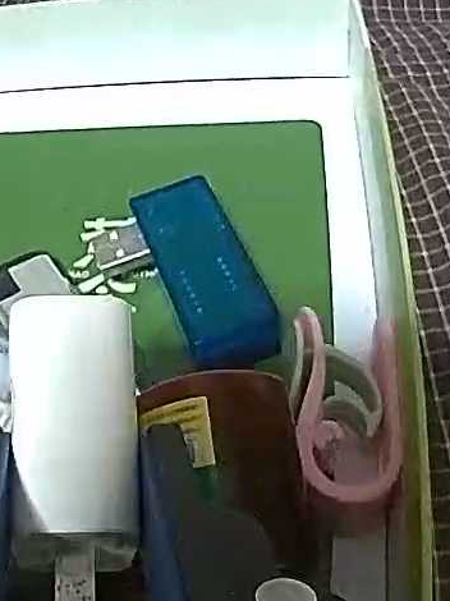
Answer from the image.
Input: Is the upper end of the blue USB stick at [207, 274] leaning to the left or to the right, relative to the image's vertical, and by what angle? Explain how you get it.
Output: Ends: upper [164, 181]; lower [250, 367]
Result: left by 25 deg
